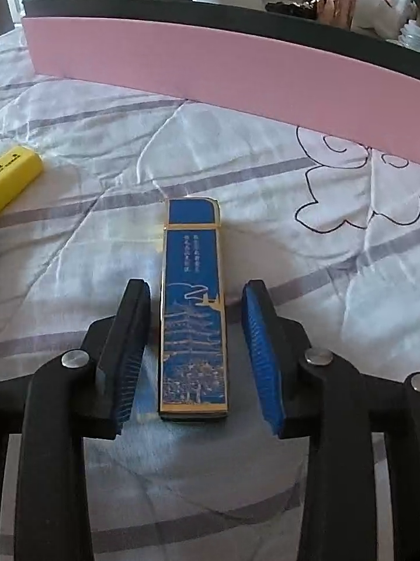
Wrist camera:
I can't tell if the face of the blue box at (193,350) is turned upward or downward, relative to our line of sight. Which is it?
Up
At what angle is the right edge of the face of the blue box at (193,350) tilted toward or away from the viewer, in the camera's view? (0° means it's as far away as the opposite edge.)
0 deg
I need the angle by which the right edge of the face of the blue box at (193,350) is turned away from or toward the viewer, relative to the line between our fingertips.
0 deg
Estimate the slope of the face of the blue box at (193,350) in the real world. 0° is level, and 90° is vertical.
1 deg
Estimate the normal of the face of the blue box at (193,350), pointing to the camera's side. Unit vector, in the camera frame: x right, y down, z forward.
(0.04, -0.49, -0.87)
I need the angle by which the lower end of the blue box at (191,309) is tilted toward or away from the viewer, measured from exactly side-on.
Toward by 28 deg
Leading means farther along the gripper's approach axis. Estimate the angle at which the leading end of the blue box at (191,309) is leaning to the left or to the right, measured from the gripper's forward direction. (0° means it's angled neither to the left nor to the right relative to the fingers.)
Left by 2 deg
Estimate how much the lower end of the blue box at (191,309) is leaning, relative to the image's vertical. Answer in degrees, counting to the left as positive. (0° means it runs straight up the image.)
-2
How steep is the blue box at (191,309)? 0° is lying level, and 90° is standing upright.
0 deg
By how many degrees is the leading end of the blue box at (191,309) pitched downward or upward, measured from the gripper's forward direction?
Up by 32 deg
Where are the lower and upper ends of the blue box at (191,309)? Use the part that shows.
(194,420) and (187,197)
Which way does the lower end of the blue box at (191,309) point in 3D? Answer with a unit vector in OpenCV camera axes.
(0.06, 0.86, -0.50)
